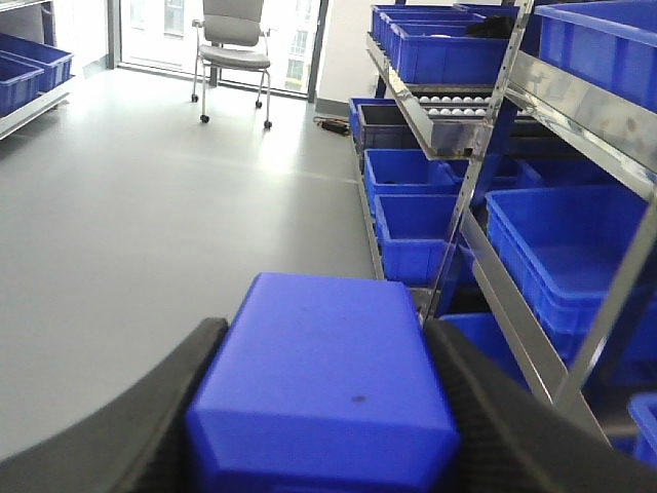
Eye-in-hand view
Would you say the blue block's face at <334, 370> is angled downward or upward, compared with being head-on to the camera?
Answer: Up.
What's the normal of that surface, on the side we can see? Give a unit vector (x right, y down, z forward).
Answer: x=0.07, y=-0.92, z=-0.38
